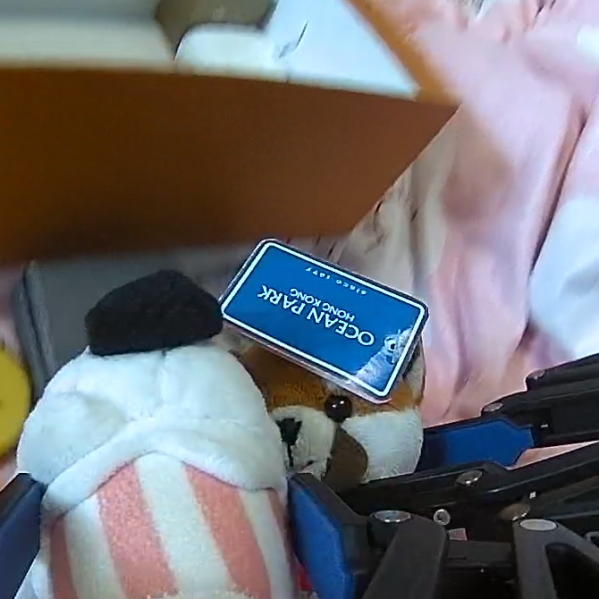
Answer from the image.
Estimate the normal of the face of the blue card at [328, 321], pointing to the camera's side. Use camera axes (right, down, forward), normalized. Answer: x=0.03, y=-0.55, z=-0.83
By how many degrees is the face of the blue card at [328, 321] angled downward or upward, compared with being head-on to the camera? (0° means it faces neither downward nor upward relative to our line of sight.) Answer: up by 32 degrees
